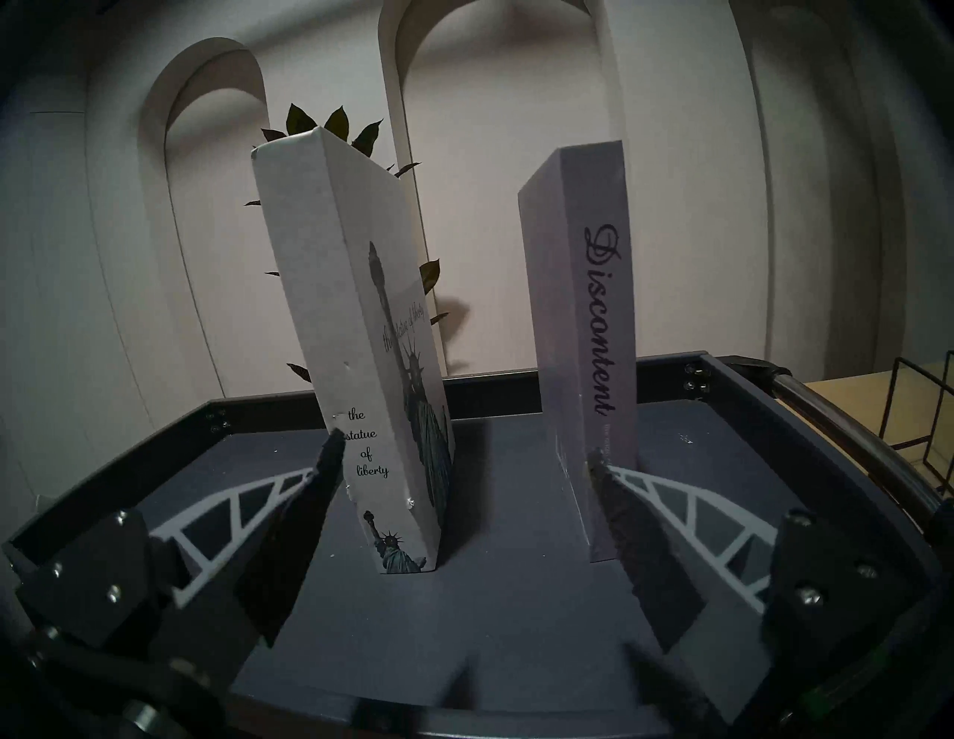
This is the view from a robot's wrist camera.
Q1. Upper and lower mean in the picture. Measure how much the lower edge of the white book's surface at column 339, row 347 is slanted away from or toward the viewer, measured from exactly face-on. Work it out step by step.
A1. Normal (right, down, forward): (-0.04, 0.34, -0.94)
Result: away by 18°

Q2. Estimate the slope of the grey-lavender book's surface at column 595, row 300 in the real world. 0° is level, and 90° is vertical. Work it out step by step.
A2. Normal (right, down, forward): (-0.02, 0.34, -0.94)
Up: (-0.16, -0.94, -0.30)
Result: 88°

